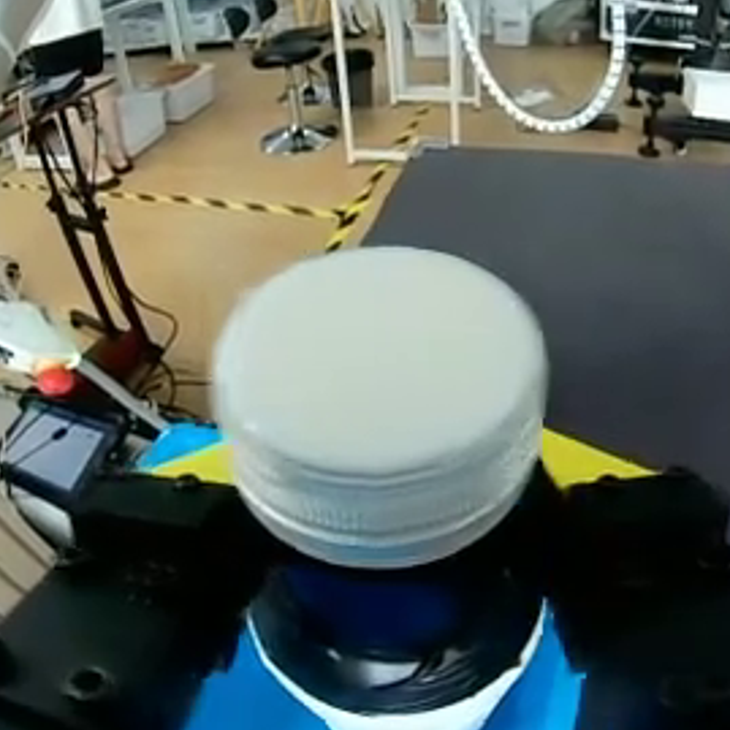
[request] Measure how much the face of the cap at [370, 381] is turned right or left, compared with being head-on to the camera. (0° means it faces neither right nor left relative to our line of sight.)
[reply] 6 degrees left.
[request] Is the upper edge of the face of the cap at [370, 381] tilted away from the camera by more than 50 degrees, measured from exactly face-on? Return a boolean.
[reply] False
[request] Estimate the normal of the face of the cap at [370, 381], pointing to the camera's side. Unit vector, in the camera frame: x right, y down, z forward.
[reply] (-0.10, -0.54, -0.84)
